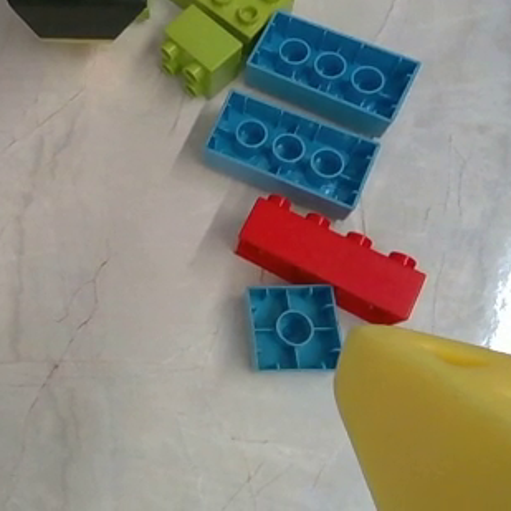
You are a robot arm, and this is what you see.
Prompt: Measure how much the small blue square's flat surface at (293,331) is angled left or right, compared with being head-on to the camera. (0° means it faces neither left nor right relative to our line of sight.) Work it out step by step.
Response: Normal (right, down, forward): (0.04, -0.12, -0.99)
Result: 5° right

